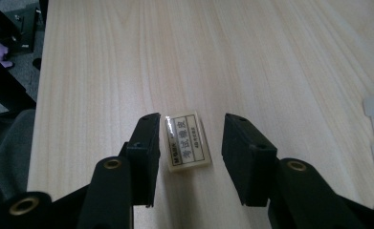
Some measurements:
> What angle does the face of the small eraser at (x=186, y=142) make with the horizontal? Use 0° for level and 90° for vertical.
1°
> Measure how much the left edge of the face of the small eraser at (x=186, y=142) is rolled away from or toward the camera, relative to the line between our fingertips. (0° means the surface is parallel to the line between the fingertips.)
away from the camera by 6°
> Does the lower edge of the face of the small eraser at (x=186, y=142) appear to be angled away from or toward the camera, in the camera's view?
toward the camera
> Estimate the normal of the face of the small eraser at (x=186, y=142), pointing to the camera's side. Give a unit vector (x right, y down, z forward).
(-0.02, -0.34, -0.94)
